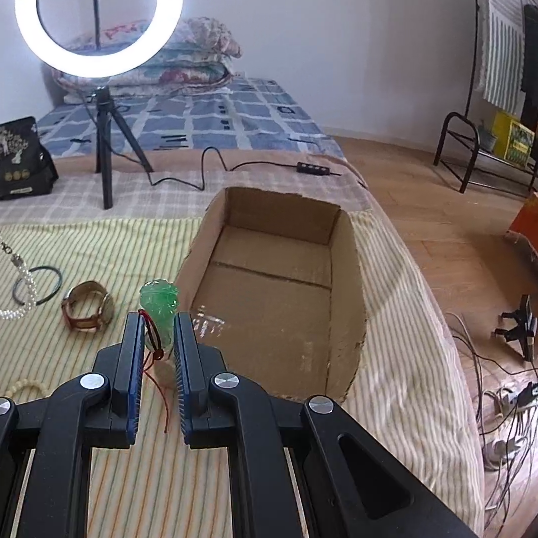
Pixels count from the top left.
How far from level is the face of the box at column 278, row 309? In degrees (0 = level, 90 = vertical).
1 deg
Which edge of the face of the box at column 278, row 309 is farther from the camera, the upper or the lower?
the upper edge
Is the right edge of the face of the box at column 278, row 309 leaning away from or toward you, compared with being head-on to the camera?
away from me
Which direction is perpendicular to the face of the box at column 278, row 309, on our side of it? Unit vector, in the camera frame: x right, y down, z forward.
[0.16, -0.70, -0.69]
